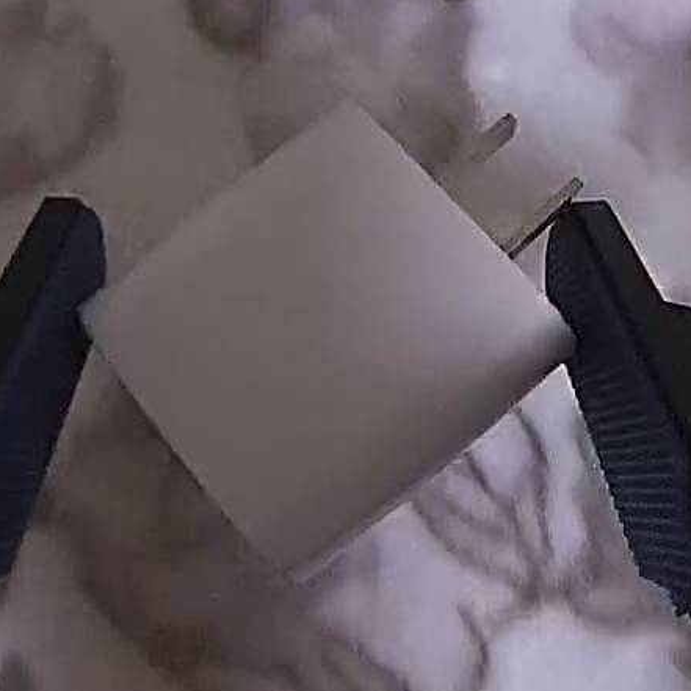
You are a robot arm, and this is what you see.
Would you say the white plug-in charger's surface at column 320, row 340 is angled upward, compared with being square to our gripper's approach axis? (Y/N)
Y
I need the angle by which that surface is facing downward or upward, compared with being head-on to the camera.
6° up
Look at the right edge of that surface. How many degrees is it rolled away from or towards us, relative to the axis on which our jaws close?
7° towards
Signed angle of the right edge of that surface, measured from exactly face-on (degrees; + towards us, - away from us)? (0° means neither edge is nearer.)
7
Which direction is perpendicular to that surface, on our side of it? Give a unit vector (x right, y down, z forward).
[-0.09, -0.09, -0.99]
